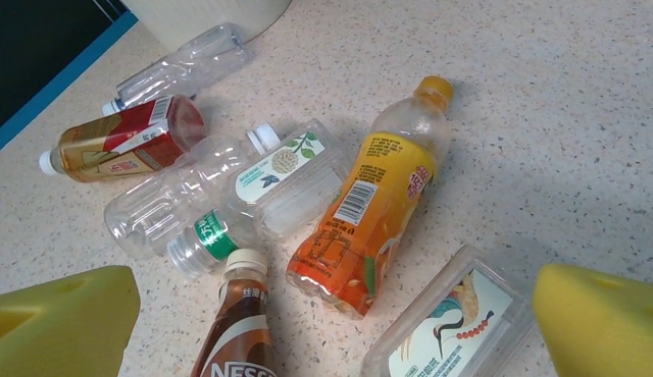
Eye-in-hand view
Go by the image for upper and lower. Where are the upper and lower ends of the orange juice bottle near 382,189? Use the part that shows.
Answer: 440,78 and 321,303
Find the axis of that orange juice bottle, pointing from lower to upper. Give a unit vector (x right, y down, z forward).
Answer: (0.49, -0.80, 0.34)
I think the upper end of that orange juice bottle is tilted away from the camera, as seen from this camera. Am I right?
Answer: Yep.
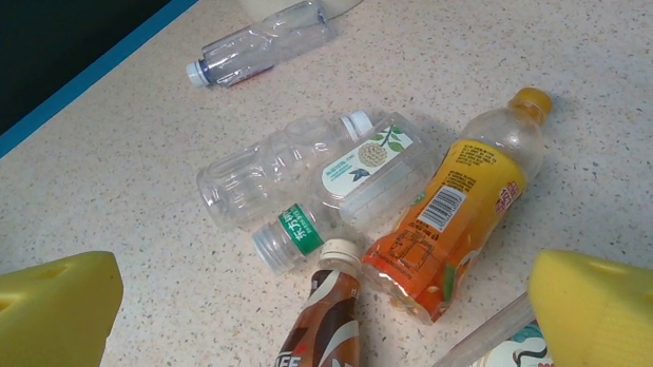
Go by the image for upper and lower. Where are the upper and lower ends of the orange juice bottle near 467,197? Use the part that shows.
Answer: 539,89 and 395,301
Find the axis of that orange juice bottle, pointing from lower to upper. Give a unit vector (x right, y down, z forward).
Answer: (0.63, -0.73, 0.27)
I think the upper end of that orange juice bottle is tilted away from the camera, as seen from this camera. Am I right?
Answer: Yep.
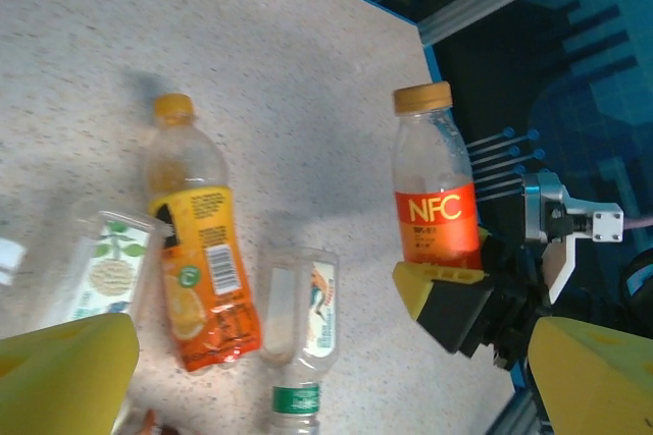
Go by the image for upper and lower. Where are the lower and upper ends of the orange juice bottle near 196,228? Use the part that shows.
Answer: 224,364 and 170,94
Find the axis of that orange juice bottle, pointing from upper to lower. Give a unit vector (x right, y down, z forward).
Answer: (0.25, 0.96, -0.12)
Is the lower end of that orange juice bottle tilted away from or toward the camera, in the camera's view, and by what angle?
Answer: 11 degrees toward.
